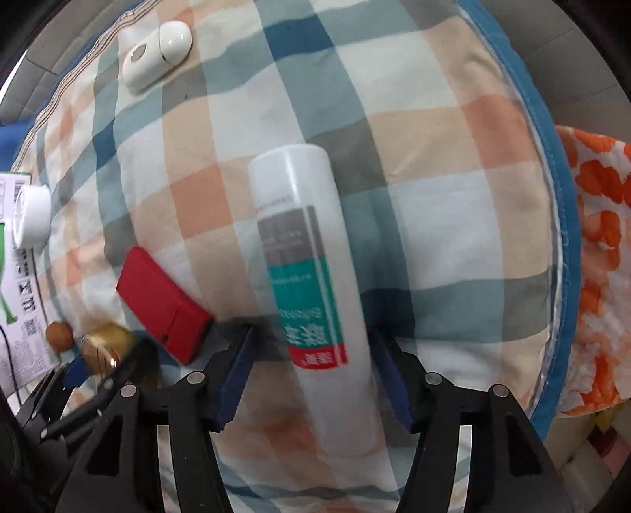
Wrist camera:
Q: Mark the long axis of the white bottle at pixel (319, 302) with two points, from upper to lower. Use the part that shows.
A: (284, 146) and (353, 456)
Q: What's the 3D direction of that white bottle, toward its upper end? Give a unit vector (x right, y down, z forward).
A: x=-0.21, y=-0.97, z=-0.08
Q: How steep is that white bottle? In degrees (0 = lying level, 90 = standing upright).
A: 1 degree
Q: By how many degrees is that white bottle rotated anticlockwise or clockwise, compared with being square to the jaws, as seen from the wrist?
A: 13 degrees anticlockwise
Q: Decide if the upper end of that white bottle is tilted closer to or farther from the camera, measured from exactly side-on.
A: closer to the camera
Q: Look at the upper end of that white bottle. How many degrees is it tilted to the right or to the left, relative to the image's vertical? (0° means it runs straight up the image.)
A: 13 degrees to the left
